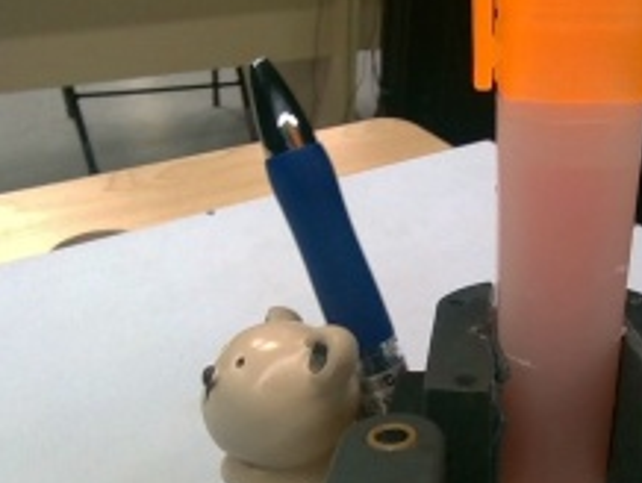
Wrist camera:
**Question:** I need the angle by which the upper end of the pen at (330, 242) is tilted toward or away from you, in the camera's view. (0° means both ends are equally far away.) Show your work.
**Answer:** Ends: upper (254, 61); lower (399, 405)
Axis, lower to upper (right, down, forward): (-0.37, -0.93, 0.02)
Result: 1 deg away from me.

